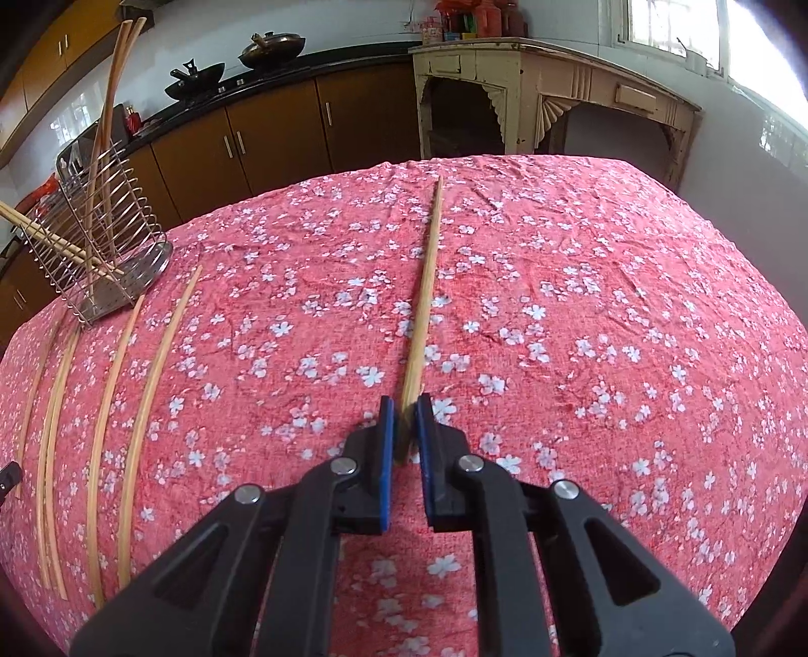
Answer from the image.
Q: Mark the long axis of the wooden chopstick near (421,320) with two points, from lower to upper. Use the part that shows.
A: (398,463) and (442,176)
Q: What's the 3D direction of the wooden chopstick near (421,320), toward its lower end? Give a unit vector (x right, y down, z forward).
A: x=-0.15, y=0.74, z=-0.65
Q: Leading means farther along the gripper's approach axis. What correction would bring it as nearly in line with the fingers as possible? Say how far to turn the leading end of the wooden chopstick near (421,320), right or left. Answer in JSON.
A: {"turn": "left", "degrees": 10}
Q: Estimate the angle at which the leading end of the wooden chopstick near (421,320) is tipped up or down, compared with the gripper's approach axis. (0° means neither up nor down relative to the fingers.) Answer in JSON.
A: {"direction": "up", "degrees": 34}
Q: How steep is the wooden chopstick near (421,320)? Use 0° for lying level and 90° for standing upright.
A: 2 degrees.
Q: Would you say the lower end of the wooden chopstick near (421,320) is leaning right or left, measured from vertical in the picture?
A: Left.
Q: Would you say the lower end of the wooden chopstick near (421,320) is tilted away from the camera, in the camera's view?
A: No.
